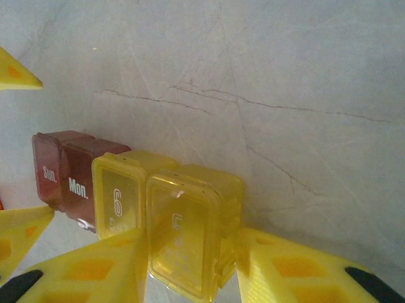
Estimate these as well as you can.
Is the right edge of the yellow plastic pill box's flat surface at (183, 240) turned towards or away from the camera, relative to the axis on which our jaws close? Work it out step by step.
Normal (right, down, forward): (-0.49, 0.18, -0.85)
Line between the fingertips: (1.00, -0.01, 0.05)
Result: Towards.
